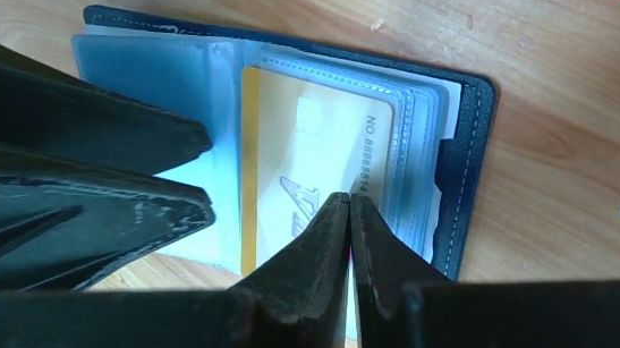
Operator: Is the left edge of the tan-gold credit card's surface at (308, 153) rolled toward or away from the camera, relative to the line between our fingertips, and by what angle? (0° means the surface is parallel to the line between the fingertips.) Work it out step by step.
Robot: Normal (right, down, forward): (-0.52, 0.32, -0.79)
Line between the fingertips: (0.99, 0.00, -0.11)
Result: 26° away
